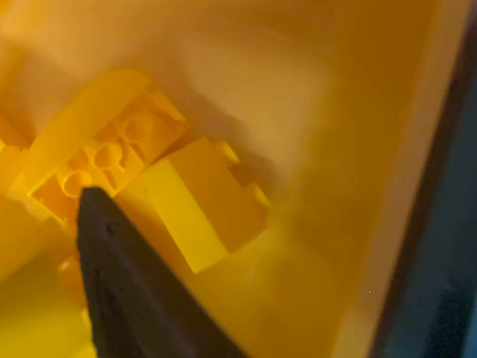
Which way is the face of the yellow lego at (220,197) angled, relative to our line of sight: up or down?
up
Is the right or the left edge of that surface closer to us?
left
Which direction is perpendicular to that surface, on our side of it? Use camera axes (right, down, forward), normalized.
(0.60, -0.35, -0.72)
